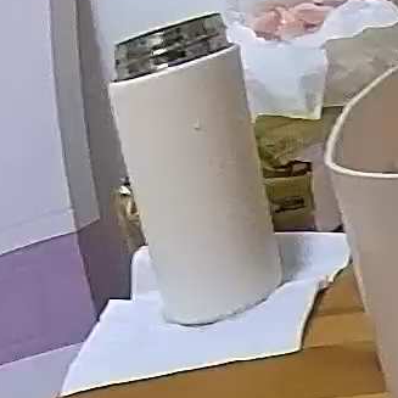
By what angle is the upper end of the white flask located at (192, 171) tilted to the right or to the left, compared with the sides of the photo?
13° to the left
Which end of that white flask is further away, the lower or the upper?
The lower end
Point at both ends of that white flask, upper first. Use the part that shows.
(163, 27) and (228, 315)
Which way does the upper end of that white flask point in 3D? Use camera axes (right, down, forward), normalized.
[-0.27, -0.93, -0.24]
